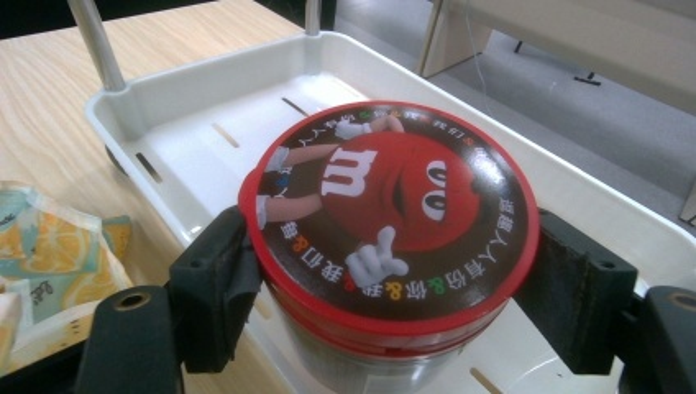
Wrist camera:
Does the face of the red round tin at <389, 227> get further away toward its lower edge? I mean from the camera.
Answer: No.
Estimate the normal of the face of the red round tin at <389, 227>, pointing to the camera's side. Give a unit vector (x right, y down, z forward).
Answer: x=0.00, y=-0.59, z=-0.80
